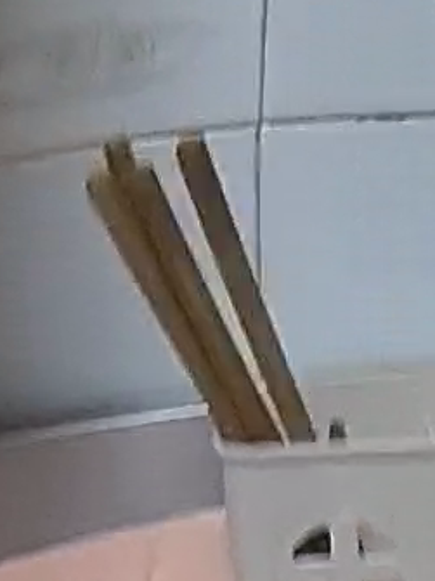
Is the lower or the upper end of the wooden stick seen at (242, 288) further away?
the lower end
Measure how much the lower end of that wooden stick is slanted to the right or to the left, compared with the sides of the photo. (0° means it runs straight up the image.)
21 degrees to the right
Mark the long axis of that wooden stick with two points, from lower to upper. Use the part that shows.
(303, 443) and (187, 135)
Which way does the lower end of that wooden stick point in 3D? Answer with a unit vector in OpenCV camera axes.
x=0.35, y=0.80, z=0.49
